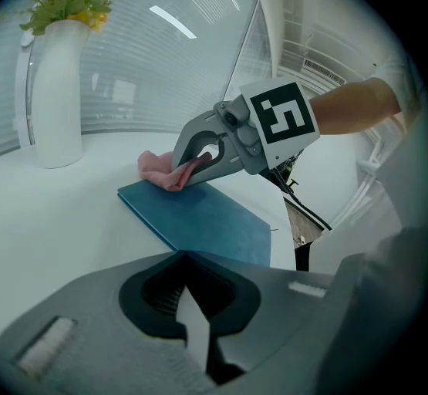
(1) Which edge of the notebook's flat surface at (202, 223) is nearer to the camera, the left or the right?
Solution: left
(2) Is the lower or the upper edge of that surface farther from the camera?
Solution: upper
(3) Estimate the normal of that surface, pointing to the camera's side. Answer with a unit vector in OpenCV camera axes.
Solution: (0.44, -0.72, -0.54)
